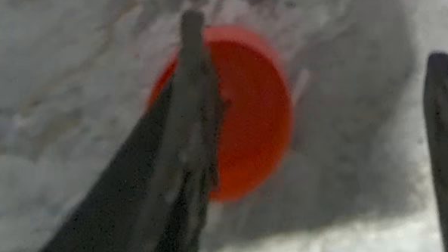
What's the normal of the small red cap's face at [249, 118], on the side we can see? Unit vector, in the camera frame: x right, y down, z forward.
(-0.24, 0.37, -0.90)
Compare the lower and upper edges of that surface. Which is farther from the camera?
The lower edge.
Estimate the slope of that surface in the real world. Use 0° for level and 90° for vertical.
12 deg.
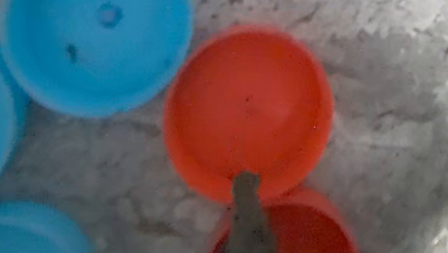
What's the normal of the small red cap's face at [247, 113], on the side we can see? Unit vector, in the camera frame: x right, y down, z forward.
(-0.08, 0.31, -0.95)
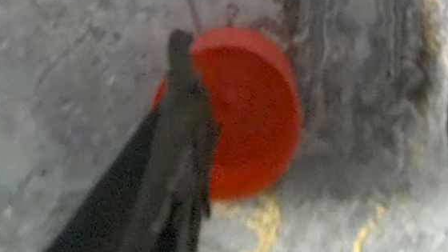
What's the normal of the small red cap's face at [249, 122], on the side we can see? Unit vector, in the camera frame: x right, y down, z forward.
(-0.18, 0.48, -0.86)
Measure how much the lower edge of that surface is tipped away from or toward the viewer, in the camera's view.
29 deg away from the viewer.
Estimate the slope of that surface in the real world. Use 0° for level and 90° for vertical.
5 deg.
